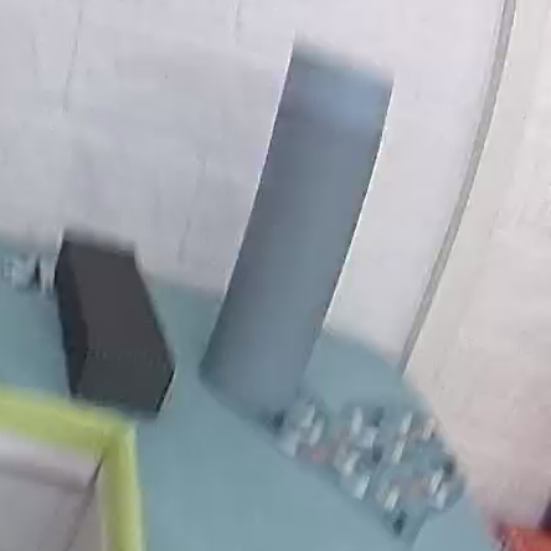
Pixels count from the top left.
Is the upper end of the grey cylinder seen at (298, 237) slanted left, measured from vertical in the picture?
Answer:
No
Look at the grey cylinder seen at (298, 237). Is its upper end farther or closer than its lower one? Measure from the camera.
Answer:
Closer
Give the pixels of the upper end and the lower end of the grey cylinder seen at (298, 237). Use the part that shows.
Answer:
(338, 59) and (241, 410)
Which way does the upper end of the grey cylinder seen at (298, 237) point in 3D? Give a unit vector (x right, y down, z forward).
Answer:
(0.31, -0.91, -0.27)
